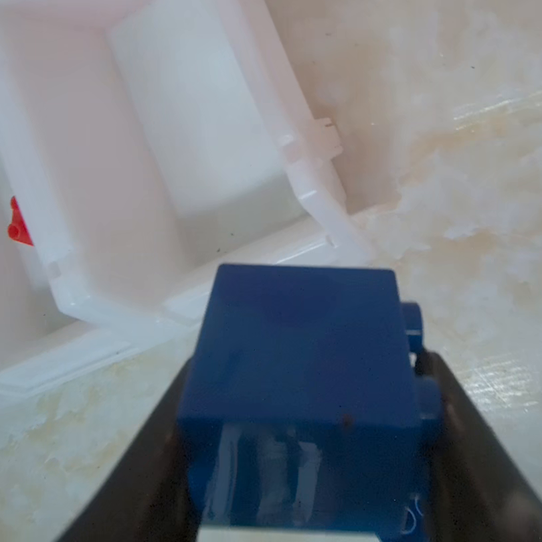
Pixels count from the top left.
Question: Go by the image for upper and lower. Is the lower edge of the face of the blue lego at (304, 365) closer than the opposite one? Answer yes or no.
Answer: Yes

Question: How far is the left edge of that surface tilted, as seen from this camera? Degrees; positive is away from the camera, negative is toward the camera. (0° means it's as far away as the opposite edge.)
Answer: 0

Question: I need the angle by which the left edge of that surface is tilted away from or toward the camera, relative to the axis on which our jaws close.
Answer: Toward by 1°

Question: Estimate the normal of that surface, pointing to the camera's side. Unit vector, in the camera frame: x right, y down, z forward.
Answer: (-0.04, -0.67, -0.74)

